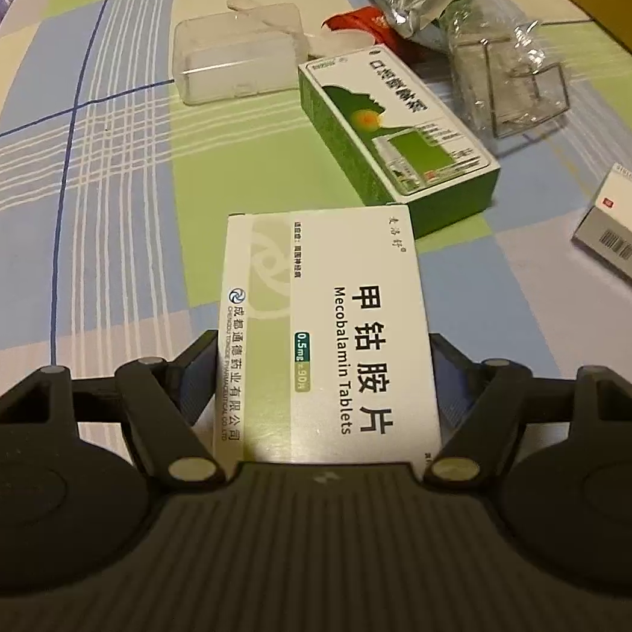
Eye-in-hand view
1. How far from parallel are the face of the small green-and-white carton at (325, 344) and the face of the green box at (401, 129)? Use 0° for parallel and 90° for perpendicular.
2°
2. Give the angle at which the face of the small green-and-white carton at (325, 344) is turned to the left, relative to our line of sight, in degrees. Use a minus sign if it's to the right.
4
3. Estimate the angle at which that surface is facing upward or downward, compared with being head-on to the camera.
upward by 18°
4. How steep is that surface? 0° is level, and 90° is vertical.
2°
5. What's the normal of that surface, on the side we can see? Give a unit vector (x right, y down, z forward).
x=-0.08, y=-0.37, z=-0.92
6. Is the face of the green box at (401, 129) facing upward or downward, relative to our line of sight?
upward
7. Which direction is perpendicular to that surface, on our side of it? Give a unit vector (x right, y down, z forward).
x=-0.06, y=-0.39, z=-0.92
